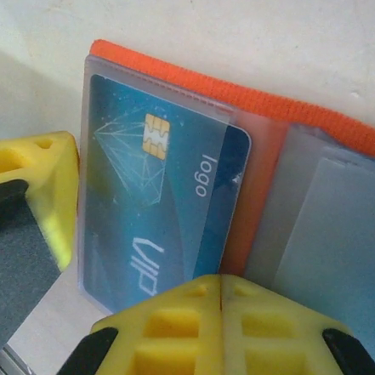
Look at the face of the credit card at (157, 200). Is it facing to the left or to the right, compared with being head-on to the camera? left
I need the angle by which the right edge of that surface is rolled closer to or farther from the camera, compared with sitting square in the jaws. 32 degrees closer
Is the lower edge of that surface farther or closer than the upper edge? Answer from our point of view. farther
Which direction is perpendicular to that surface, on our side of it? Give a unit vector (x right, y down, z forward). x=-0.61, y=0.31, z=-0.73
